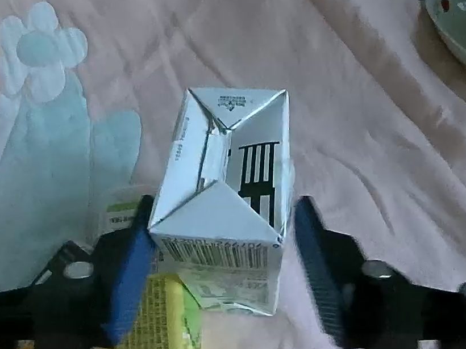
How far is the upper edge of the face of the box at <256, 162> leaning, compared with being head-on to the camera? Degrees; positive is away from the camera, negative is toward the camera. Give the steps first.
Normal (right, down, forward): [-0.08, -0.58, -0.81]
Result: 38
